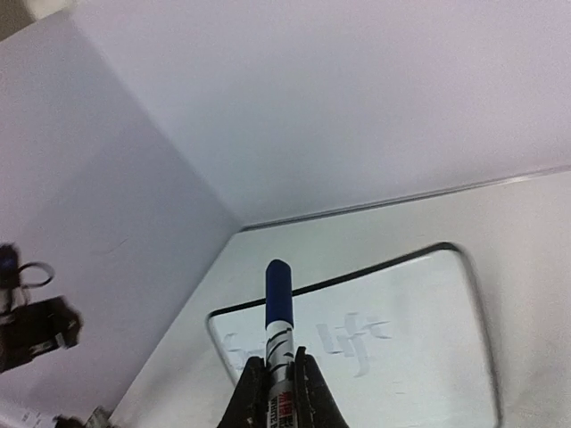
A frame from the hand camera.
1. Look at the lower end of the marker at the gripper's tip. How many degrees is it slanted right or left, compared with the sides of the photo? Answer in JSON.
{"direction": "none", "degrees": 0}
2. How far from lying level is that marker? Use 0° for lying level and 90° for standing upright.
7 degrees.
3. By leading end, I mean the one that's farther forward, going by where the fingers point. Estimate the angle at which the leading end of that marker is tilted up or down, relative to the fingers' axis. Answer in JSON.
{"direction": "down", "degrees": 5}
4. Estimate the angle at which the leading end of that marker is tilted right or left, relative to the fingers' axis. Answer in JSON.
{"direction": "none", "degrees": 0}
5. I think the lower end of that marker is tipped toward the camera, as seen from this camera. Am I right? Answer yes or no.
Yes.
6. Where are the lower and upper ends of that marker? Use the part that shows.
x=280, y=427 and x=280, y=259
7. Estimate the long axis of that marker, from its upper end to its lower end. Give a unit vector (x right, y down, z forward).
(0.02, 0.36, -0.93)
